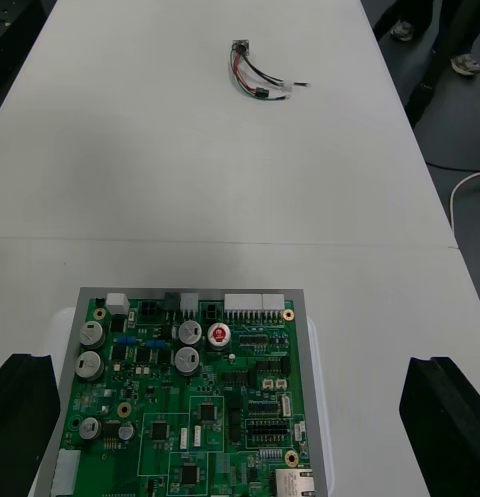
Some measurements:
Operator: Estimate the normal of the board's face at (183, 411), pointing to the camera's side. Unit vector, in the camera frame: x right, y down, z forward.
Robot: x=0.05, y=-0.44, z=-0.90
